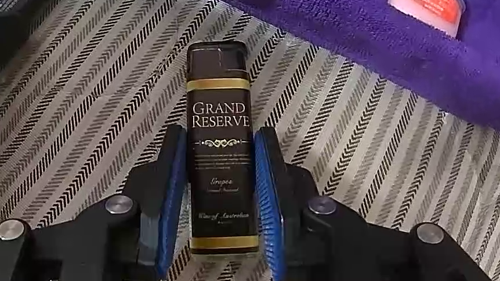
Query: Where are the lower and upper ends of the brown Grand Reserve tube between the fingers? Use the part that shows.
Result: [225, 253] and [215, 42]
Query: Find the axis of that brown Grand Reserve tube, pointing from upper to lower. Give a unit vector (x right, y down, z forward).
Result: [0.07, 0.98, -0.20]
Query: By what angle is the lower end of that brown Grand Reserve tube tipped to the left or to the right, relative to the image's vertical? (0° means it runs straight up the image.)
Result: 3° to the right
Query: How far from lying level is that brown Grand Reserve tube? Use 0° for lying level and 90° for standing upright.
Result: 0°
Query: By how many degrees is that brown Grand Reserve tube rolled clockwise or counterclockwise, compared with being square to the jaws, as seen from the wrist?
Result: 4° counterclockwise
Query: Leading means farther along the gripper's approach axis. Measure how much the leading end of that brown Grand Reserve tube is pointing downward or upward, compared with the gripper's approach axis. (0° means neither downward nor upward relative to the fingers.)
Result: 48° upward
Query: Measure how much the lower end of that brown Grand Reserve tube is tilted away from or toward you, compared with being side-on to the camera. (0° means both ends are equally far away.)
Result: 11° toward me
